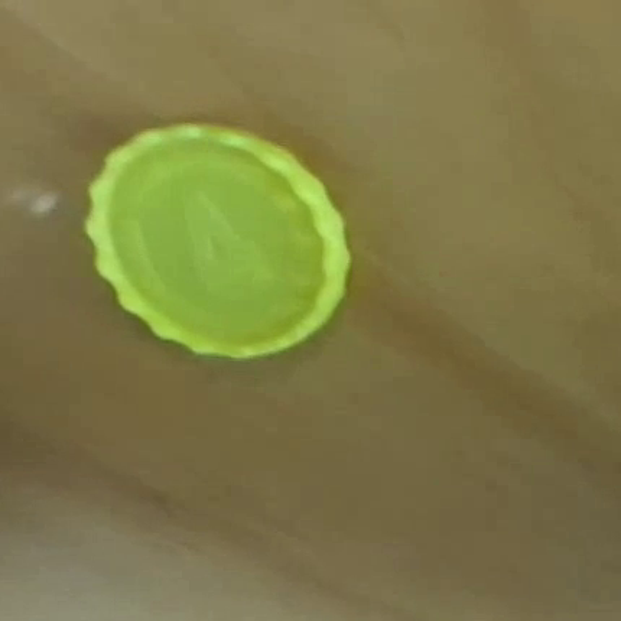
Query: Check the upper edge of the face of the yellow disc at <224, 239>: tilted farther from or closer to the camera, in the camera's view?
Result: Closer.
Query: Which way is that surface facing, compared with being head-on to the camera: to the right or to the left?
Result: Left.
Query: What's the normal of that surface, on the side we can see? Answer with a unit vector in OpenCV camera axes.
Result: [-0.37, 0.18, -0.91]
